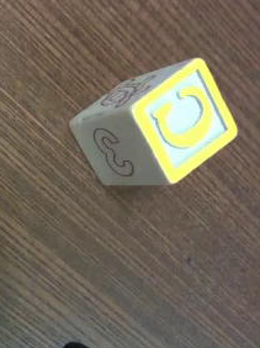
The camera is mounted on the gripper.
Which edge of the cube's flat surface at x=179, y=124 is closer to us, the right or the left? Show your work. Normal (right, down, forward): [0.64, -0.04, -0.77]
Result: The left edge.
